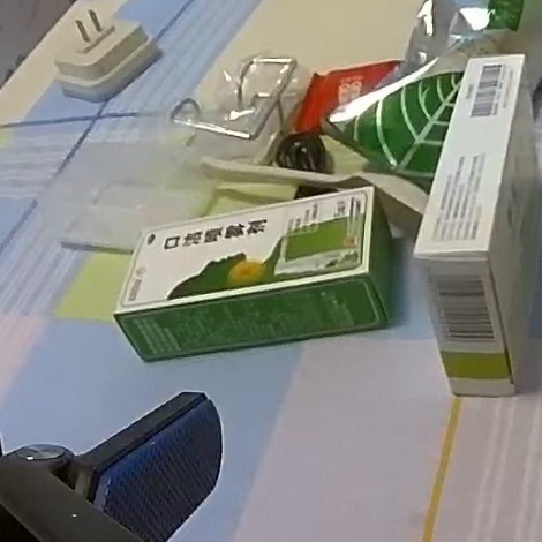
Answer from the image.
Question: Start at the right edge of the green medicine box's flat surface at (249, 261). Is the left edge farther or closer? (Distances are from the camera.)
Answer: farther

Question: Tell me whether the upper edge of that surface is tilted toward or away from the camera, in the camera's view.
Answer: away from the camera

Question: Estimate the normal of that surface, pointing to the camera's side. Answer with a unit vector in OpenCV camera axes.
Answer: x=-0.34, y=-0.70, z=-0.63

